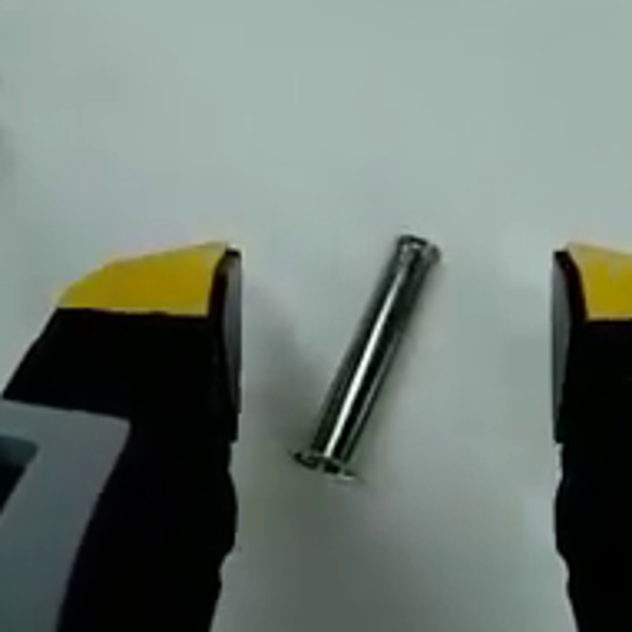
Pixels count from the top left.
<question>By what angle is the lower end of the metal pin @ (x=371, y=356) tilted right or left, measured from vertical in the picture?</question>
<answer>Left by 23°</answer>
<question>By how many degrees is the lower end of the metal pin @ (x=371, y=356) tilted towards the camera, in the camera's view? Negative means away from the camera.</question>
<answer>7</answer>
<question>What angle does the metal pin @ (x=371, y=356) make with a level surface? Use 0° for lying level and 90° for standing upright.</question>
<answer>1°</answer>
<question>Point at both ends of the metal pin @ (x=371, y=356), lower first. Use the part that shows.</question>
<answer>(x=319, y=471) and (x=419, y=237)</answer>
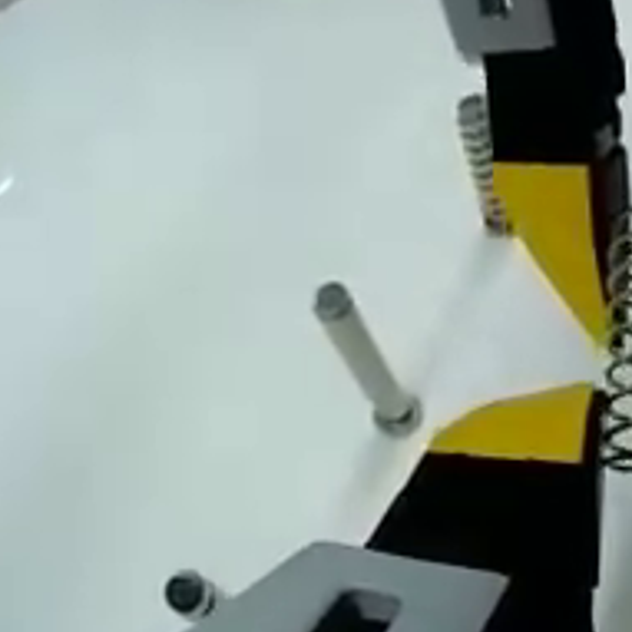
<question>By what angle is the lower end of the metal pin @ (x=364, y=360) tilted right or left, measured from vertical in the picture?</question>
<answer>Right by 31°</answer>
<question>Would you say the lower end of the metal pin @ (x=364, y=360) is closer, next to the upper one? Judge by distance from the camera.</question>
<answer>No</answer>
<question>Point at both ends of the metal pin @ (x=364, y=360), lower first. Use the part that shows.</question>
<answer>(x=410, y=432) and (x=322, y=286)</answer>
